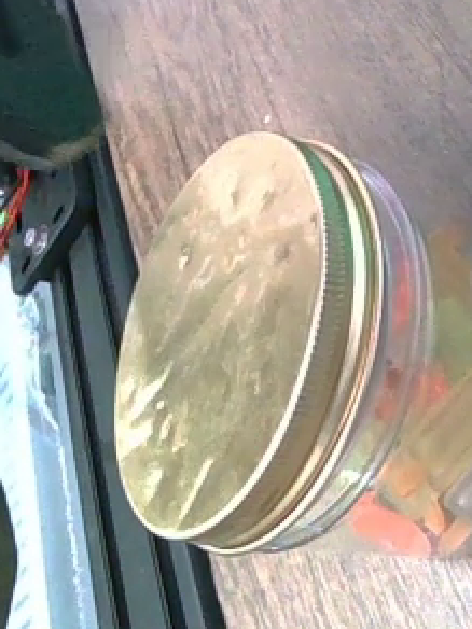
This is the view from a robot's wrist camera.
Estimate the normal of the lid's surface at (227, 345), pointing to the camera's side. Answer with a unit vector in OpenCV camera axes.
(-0.83, -0.22, -0.50)
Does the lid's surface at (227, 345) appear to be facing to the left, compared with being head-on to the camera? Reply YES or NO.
YES
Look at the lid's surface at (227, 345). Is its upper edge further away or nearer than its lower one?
Further away.
